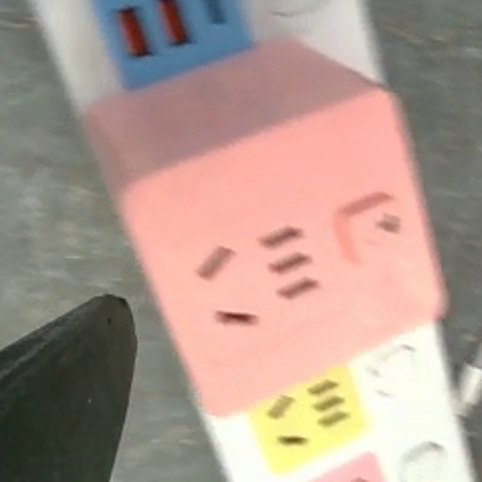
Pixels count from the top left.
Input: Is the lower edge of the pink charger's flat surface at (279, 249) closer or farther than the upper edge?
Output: farther
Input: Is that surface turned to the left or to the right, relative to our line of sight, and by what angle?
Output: 19 deg right
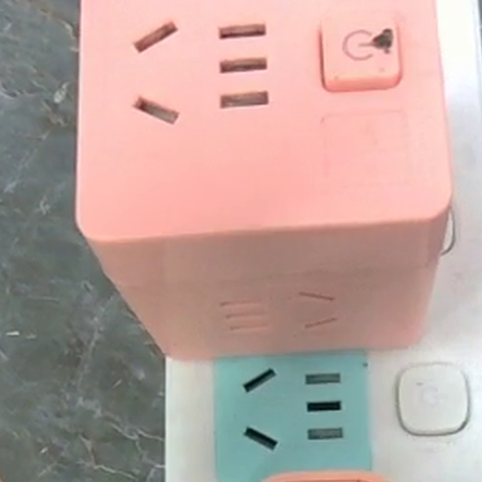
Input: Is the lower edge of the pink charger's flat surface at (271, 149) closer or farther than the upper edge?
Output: closer
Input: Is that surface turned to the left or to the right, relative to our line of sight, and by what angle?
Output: 7 deg left
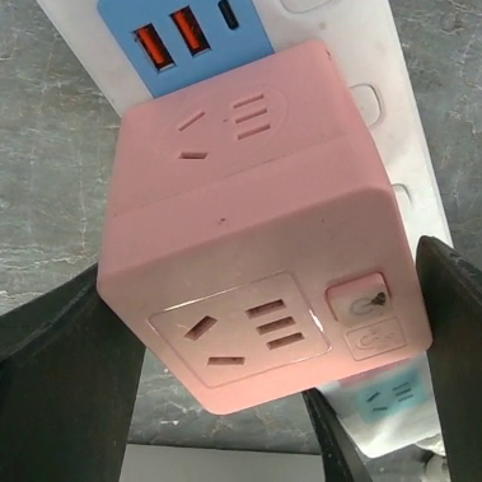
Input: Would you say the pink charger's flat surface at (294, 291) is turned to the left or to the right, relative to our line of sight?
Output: right
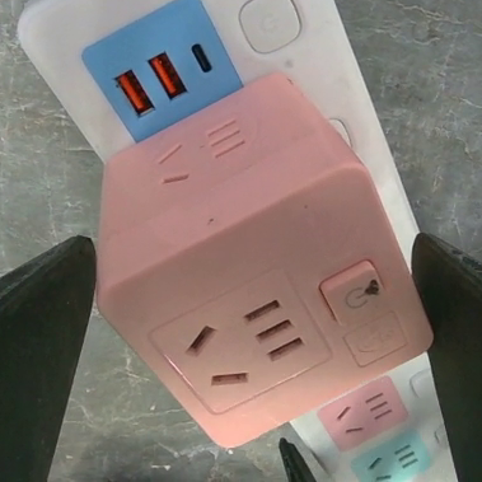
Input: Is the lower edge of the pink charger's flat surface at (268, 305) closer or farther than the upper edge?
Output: farther
